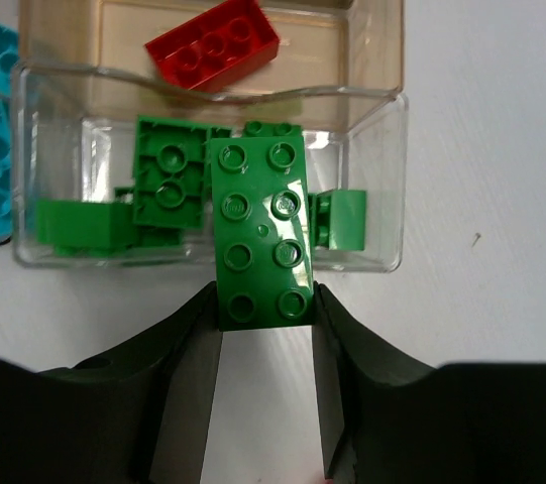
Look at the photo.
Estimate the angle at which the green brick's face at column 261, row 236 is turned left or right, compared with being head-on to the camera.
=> 2° right
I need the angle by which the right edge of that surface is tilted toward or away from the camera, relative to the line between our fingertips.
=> 5° away
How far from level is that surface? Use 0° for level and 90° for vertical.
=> 5°
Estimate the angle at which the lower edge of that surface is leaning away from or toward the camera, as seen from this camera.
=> 5° toward
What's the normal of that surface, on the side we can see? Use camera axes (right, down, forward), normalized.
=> [0.06, -0.08, -1.00]
